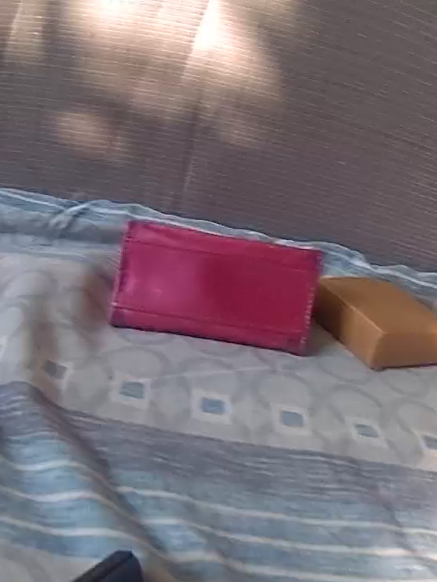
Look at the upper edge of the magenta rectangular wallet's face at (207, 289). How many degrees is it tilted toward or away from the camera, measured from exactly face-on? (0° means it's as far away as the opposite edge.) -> Away by 2 degrees.
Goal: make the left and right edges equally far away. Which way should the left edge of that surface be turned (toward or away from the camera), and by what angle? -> Turn it away from the camera by 3 degrees.
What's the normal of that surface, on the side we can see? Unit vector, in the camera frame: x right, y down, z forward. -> x=0.08, y=-0.03, z=-1.00
